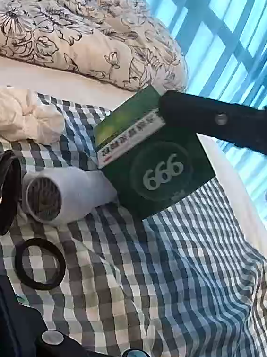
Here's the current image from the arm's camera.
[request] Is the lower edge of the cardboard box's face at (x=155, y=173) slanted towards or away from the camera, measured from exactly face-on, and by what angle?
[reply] 43 deg away from the camera
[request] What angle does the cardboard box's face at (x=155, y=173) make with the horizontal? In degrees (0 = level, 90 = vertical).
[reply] 81 deg
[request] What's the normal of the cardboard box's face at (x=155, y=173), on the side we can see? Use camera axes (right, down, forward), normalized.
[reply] x=-0.05, y=0.69, z=-0.72
